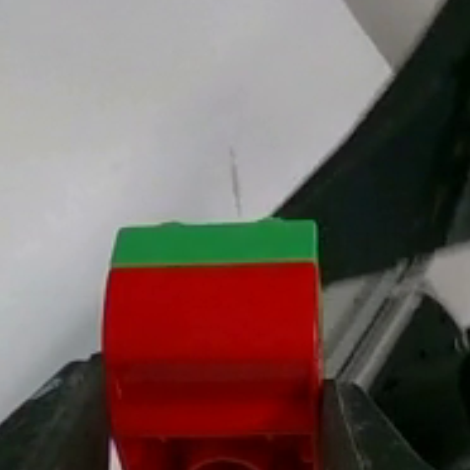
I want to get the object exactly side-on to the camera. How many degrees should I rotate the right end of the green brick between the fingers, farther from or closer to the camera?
Turn it 6° farther from the camera.
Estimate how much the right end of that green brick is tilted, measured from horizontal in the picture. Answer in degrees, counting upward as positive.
3
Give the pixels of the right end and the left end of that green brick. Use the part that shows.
317,239 and 111,249
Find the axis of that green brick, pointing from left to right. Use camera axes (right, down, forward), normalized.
[1.00, -0.05, -0.08]
